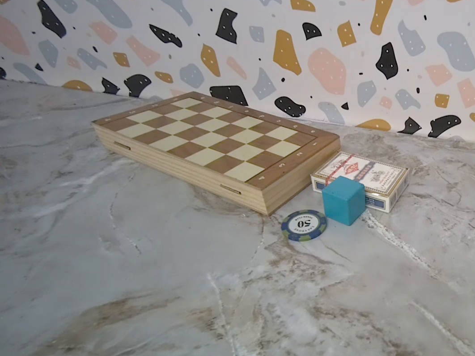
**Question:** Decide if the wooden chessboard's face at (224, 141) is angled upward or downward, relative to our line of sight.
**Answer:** Up.

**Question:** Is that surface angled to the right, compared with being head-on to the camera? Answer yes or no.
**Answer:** No.

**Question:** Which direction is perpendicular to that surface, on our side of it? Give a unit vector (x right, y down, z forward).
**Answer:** (-0.26, -0.83, -0.50)

